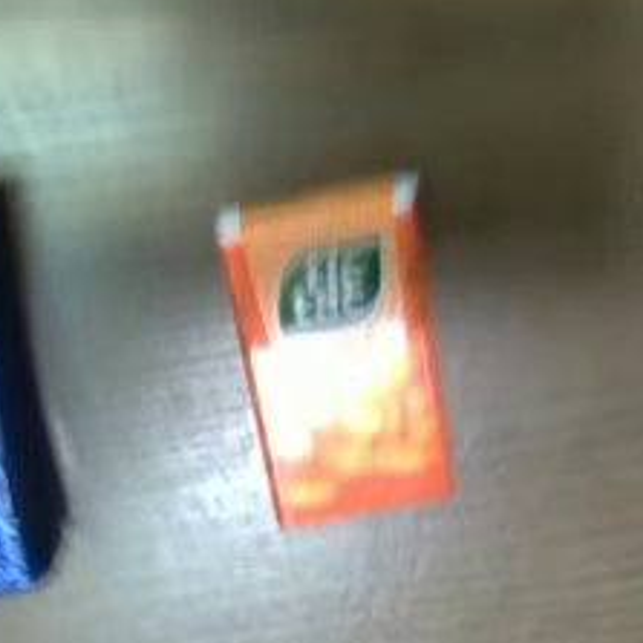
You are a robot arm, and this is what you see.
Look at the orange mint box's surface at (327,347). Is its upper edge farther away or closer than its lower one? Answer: Closer
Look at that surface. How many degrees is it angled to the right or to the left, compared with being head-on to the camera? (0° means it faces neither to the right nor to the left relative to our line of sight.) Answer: To the right by 4°
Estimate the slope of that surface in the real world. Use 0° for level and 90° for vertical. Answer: 4°
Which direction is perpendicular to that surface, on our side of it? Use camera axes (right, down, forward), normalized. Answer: x=0.05, y=0.22, z=-0.97
